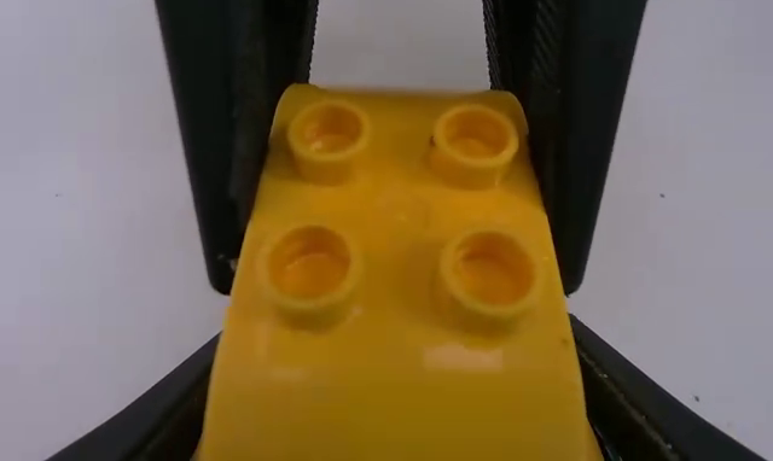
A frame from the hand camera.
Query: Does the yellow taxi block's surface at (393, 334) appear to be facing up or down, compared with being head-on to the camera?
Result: Up
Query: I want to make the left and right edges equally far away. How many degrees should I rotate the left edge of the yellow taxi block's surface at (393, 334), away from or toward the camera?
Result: Turn it away from the camera by 1°
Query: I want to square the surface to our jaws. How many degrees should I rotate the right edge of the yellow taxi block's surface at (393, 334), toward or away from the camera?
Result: Turn it toward the camera by 2°
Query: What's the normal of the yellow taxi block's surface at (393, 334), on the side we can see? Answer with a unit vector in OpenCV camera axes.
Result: [0.00, -0.41, -0.91]
